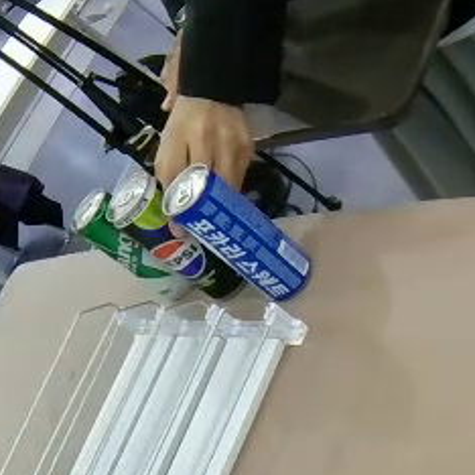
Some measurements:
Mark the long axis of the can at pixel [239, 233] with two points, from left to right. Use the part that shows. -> [173, 181] and [303, 286]
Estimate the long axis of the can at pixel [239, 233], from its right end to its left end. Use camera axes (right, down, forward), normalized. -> (-0.67, -0.54, -0.50)
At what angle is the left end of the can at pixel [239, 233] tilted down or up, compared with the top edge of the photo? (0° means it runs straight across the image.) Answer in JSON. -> {"direction": "up", "degrees": 39}
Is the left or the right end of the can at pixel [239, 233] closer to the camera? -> left
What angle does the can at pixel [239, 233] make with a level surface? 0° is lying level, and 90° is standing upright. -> 88 degrees
